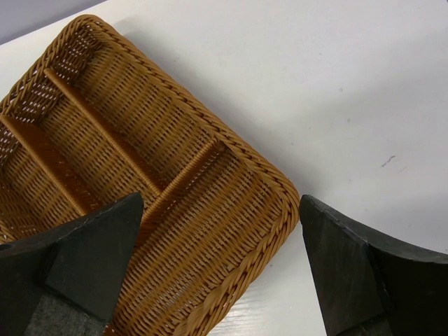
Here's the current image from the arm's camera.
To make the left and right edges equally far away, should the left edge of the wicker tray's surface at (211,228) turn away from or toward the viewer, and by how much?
Turn it toward the viewer by 15°.
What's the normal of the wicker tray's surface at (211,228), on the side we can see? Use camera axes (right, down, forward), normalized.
(-0.22, -0.14, -0.97)
